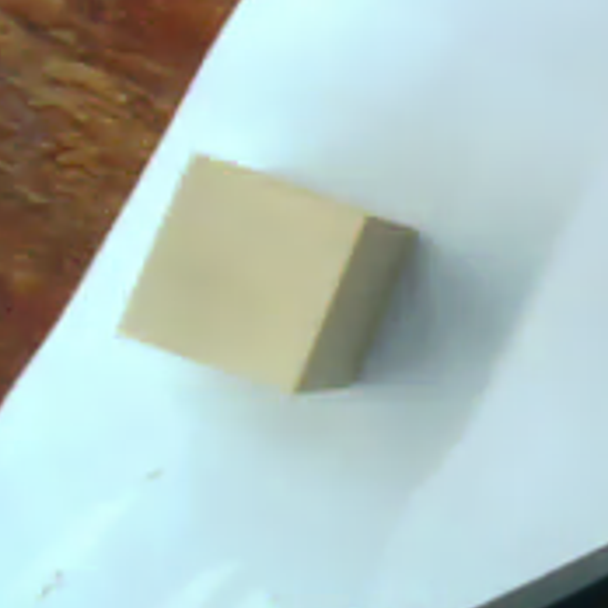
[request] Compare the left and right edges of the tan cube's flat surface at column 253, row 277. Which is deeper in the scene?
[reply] The left edge.
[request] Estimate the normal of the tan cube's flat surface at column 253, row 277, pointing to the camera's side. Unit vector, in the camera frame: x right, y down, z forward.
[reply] x=-0.31, y=0.00, z=-0.95
